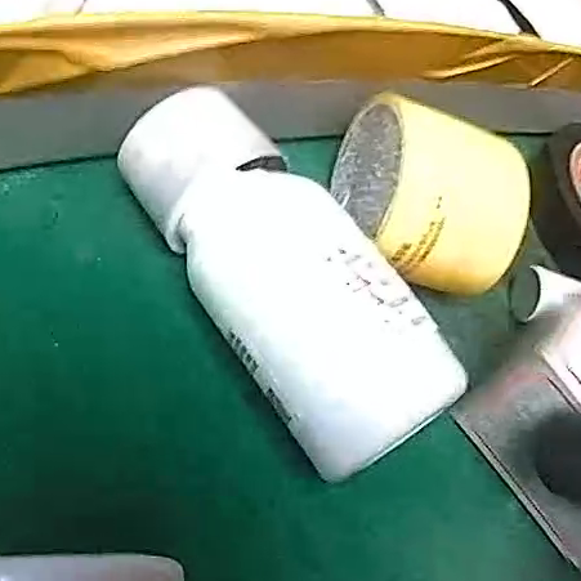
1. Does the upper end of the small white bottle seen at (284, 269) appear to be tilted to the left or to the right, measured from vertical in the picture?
to the left
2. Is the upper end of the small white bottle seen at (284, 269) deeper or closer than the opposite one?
deeper
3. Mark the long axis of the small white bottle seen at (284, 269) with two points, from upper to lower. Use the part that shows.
(153, 106) and (403, 441)
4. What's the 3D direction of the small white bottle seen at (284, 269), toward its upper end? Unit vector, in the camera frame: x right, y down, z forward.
x=-0.56, y=-0.76, z=0.32
